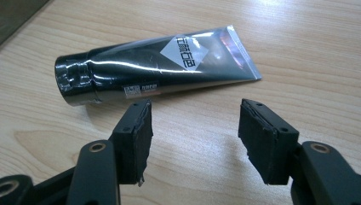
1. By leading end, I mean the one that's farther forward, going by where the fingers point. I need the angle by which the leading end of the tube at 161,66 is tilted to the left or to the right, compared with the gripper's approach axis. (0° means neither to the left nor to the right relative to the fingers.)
Right by 73°.
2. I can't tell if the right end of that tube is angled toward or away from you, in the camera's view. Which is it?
Away.
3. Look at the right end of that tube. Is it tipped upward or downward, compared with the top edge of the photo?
Up.
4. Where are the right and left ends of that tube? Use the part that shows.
258,47 and 58,86
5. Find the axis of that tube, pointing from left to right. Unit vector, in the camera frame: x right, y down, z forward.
[0.95, -0.23, 0.23]
